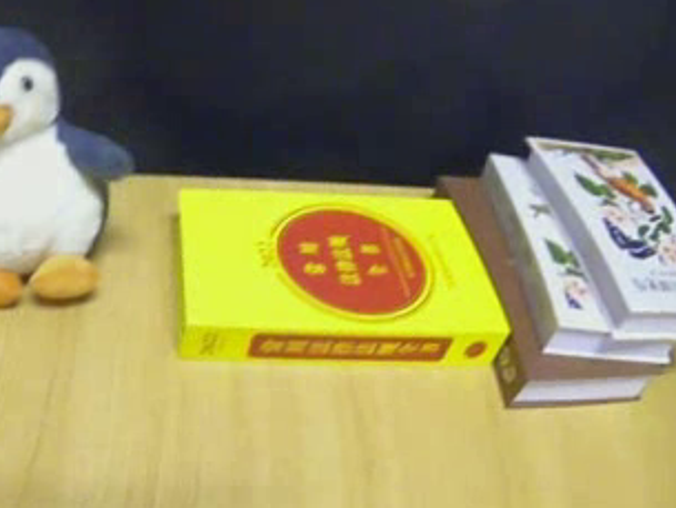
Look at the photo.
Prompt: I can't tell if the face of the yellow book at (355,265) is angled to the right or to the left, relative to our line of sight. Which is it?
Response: Right

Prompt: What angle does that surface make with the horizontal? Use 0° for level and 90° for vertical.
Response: 1°

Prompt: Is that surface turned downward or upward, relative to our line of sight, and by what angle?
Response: Up by 50°

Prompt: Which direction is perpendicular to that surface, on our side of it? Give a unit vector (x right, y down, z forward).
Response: [0.21, -0.75, -0.62]

